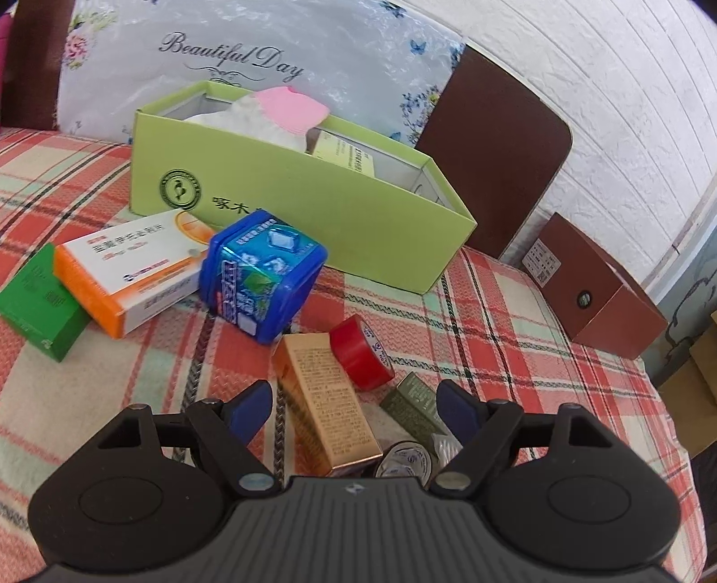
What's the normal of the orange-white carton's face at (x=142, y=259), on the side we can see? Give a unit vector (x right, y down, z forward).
(0.52, -0.74, -0.42)
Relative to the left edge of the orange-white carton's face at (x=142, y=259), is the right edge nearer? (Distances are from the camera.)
no
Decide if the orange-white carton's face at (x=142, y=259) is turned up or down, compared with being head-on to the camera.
up
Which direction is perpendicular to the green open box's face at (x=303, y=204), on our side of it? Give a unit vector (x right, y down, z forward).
(0.05, 0.70, -0.71)
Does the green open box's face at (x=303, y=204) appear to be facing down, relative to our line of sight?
yes
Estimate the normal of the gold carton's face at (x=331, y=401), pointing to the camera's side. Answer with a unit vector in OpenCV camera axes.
(0.42, -0.68, -0.60)
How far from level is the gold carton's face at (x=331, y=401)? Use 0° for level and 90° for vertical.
1 degree
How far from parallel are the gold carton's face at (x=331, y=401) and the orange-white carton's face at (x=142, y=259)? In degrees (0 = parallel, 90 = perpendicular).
12 degrees
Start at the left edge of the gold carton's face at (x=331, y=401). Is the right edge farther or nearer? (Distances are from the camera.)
farther
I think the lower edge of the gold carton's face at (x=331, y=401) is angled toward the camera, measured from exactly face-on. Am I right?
yes
